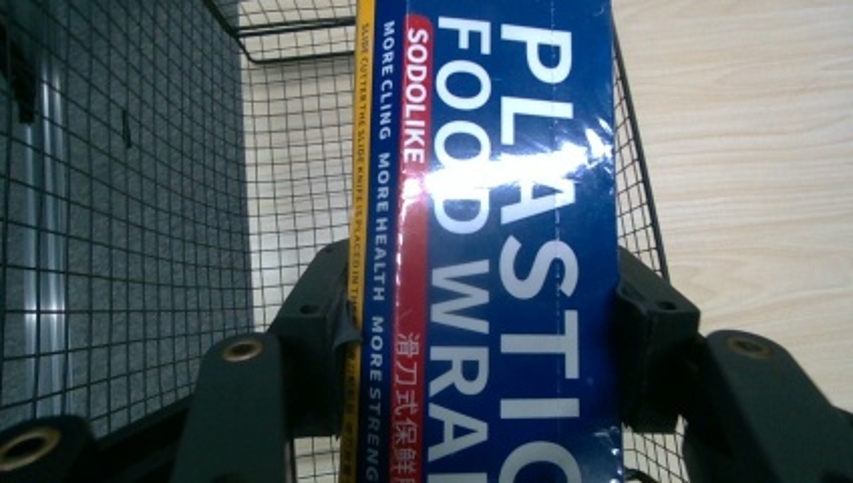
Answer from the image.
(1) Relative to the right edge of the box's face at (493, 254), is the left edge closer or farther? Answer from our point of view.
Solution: Closer
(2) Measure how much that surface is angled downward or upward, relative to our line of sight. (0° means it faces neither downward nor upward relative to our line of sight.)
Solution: 7 degrees up
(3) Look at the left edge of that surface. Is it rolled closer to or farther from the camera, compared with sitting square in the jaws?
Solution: Closer
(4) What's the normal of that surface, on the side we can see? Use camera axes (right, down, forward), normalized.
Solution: (0.16, -0.14, -0.98)
